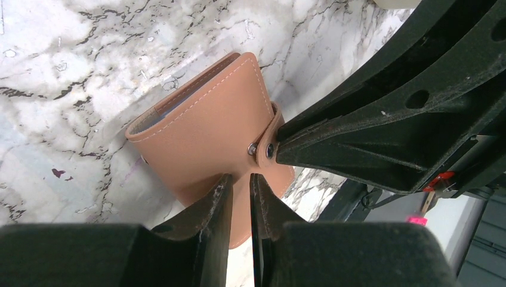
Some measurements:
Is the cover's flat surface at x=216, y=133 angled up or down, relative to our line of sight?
down
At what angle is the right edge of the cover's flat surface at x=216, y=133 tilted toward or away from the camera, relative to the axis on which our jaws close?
40° away from the camera
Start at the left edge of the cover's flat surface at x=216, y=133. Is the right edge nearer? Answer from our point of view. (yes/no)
no
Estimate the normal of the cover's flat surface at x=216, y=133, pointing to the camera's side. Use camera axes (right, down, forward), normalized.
x=0.64, y=0.30, z=-0.71
